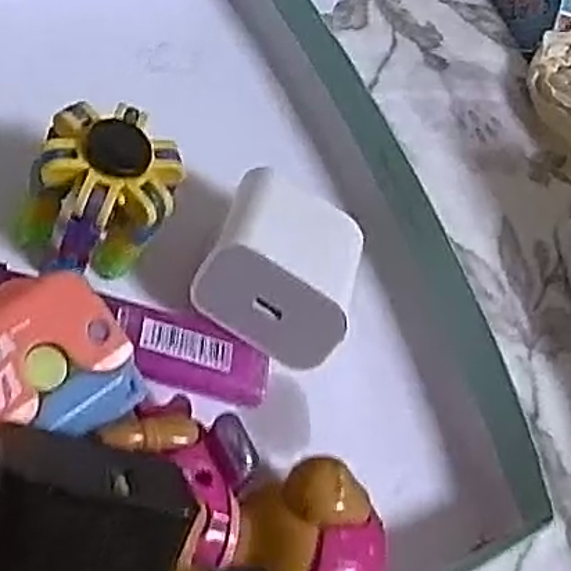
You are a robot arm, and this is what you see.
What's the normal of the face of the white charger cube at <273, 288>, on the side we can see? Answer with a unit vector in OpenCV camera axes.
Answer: [-0.17, 0.55, -0.81]
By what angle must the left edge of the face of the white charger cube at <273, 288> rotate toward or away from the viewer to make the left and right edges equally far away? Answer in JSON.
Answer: {"turn": "toward", "degrees": 13}
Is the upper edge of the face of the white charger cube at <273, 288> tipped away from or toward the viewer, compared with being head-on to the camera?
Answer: toward
